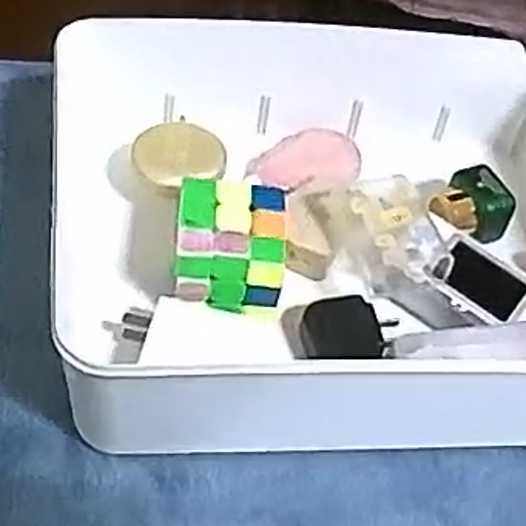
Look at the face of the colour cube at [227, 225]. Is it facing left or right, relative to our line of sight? right
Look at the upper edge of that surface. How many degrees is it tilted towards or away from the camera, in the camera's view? away from the camera by 43 degrees
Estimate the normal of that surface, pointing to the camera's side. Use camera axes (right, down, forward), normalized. (0.16, -0.64, -0.75)
